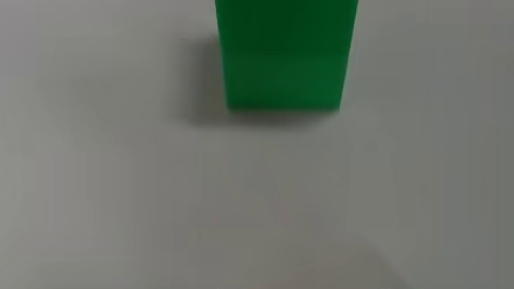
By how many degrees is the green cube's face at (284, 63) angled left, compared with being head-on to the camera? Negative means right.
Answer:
-2
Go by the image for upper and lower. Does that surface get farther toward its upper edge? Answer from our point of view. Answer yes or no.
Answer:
no
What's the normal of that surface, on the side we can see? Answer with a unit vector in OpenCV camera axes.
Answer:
(-0.01, 0.74, -0.67)
